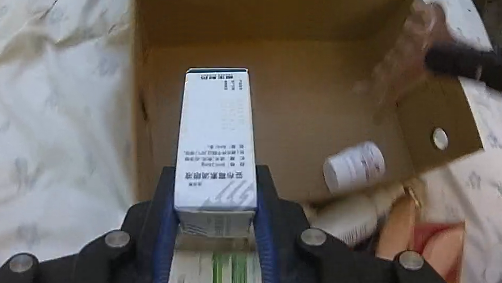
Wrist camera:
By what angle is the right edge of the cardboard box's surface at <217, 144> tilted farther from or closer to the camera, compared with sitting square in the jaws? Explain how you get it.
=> Normal (right, down, forward): [0.04, -0.55, -0.83]
Line between the fingertips: [0.99, 0.00, 0.12]
Result: Closer by 3°.
